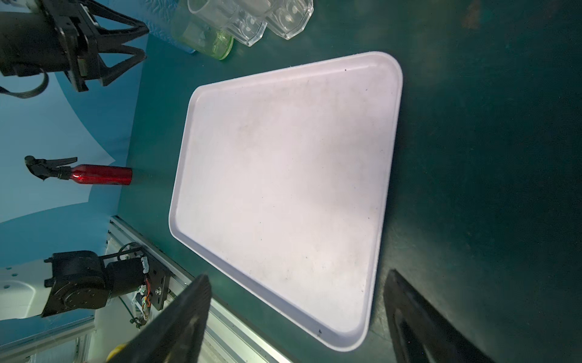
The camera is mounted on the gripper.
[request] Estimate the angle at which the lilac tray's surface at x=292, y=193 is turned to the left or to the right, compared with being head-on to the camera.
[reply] 35° left
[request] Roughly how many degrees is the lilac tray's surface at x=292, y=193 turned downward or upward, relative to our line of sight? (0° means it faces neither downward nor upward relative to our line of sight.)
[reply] 2° up
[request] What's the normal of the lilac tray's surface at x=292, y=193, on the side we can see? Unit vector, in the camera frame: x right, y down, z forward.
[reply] x=-0.58, y=-0.07, z=-0.81
